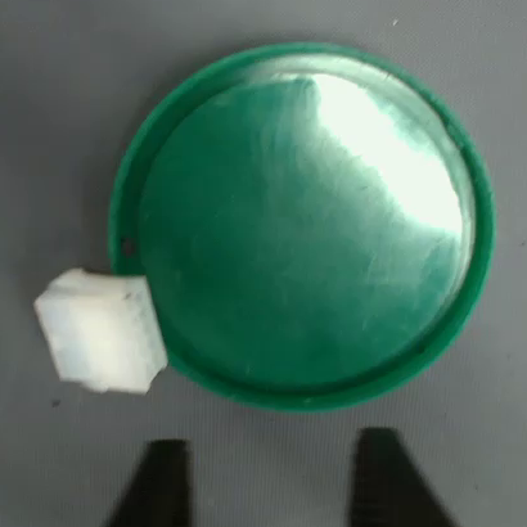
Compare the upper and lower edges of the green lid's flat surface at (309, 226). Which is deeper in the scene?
the lower edge

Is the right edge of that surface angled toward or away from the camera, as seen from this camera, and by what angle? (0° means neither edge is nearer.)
4° away from the camera

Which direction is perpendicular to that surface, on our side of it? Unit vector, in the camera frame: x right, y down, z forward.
[0.01, 0.32, -0.95]

